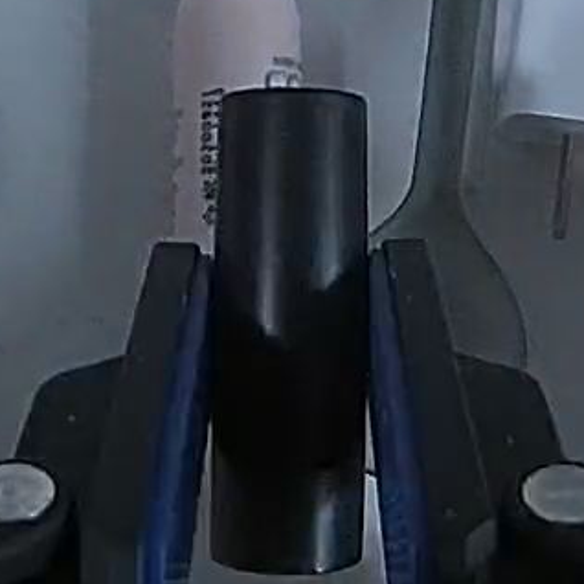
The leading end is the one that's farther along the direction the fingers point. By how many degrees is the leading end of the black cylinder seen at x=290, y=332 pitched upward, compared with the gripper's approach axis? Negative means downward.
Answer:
61
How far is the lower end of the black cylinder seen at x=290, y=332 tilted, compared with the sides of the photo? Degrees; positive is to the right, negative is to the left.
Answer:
-1
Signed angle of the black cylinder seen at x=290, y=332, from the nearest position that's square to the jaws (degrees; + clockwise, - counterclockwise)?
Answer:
1
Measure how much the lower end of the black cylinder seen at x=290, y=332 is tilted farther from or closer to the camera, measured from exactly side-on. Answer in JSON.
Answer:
{"direction": "farther", "degrees": 4}
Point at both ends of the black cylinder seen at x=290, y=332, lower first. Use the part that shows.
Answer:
x=286, y=575 and x=294, y=88
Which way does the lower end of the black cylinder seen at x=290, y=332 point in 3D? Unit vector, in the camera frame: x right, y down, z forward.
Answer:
x=-0.02, y=1.00, z=0.03
